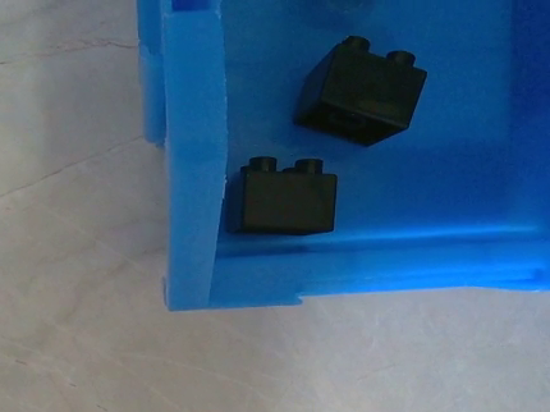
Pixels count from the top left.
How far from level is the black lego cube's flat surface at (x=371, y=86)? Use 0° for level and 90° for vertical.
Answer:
1°
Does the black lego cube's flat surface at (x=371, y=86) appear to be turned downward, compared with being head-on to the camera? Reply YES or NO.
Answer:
NO
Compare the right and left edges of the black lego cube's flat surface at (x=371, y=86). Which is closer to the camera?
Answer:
left
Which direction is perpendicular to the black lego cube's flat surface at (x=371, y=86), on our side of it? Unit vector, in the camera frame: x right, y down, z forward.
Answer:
x=0.25, y=-0.09, z=-0.96
